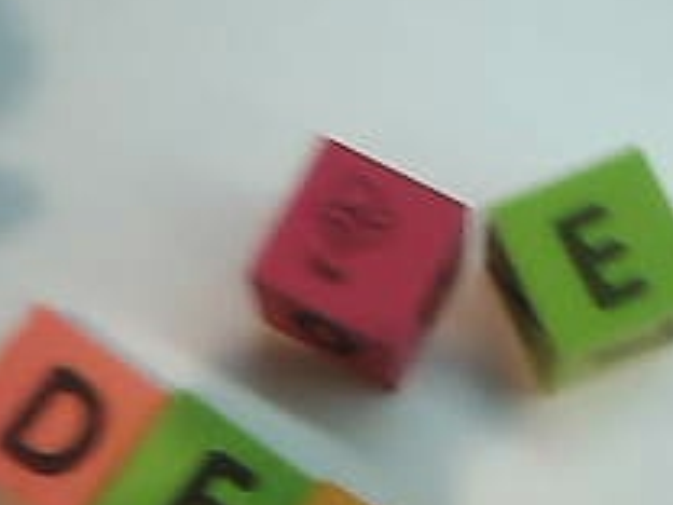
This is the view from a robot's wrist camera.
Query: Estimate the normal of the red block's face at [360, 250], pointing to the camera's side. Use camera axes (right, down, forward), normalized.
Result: x=-0.06, y=-0.30, z=-0.95
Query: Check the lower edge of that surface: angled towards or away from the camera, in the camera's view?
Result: towards the camera
